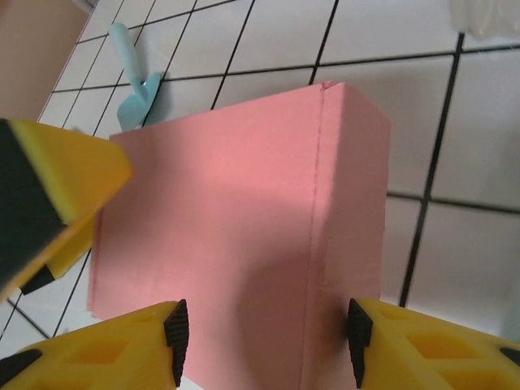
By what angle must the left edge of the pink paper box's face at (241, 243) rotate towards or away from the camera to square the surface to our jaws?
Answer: Turn it towards the camera by 40°
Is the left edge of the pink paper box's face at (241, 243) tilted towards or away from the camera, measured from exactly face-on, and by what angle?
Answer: Away by 44°
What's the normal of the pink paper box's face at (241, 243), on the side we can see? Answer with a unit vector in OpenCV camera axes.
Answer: x=-0.65, y=-0.11, z=-0.75
